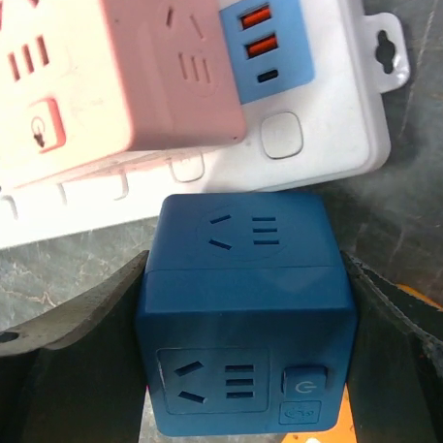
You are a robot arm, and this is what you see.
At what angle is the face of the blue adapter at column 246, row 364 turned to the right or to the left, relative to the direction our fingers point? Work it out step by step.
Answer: Normal (right, down, forward): x=-0.03, y=0.54, z=-0.84
Fingers: x=0.05, y=-0.79, z=0.61
Result: right by 2°
